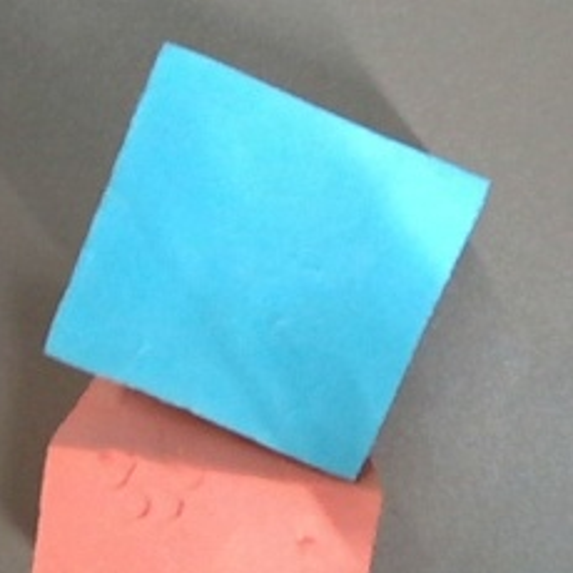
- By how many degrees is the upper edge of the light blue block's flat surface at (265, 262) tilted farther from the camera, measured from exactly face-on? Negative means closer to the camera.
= -9
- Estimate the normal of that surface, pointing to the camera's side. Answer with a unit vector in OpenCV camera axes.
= (0.00, 0.18, -0.98)
